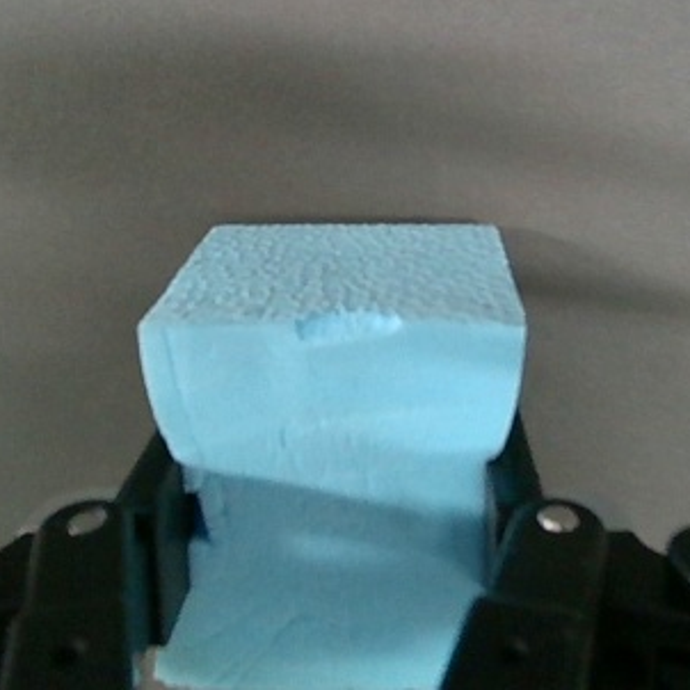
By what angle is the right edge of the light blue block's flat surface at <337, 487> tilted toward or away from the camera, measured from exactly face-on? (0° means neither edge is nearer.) Toward by 3 deg
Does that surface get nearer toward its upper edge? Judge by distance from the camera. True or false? True
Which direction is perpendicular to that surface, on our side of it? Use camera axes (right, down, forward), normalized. [-0.04, 0.36, -0.93]
